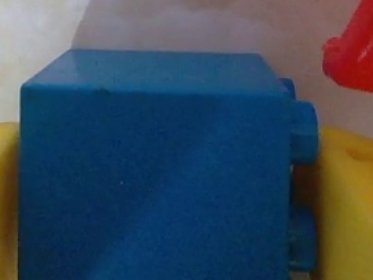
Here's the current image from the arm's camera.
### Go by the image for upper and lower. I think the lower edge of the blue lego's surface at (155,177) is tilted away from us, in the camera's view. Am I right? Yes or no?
yes

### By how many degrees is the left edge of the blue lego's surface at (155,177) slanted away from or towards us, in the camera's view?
away from us by 3°

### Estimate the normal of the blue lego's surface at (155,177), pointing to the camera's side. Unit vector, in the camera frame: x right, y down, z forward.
[0.00, 0.30, -0.95]

